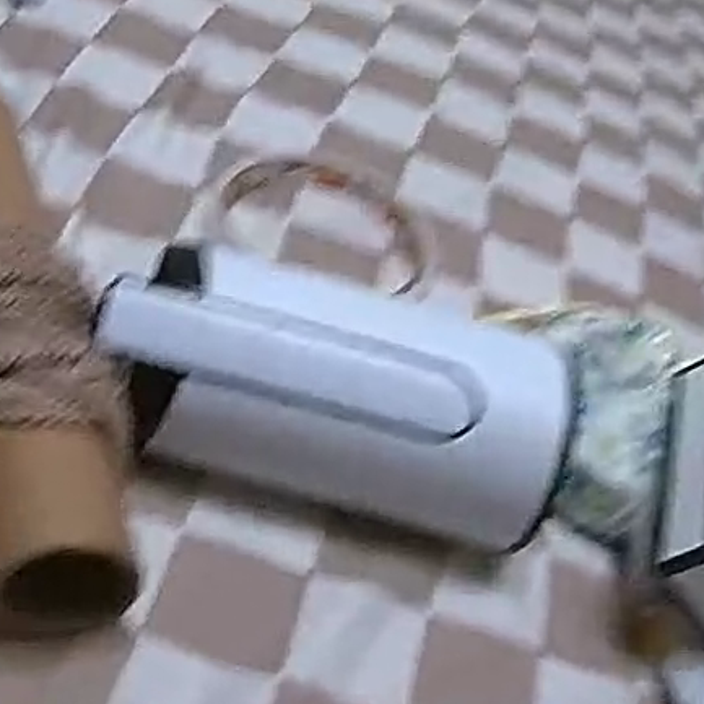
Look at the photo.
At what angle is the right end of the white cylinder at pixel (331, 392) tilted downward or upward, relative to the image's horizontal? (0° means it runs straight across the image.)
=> 18° down
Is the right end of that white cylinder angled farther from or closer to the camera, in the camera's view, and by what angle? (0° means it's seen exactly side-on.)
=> 8° farther
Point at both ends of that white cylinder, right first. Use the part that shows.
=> (563, 472) and (97, 316)
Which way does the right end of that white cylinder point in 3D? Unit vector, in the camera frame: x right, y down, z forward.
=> (0.94, 0.31, 0.14)
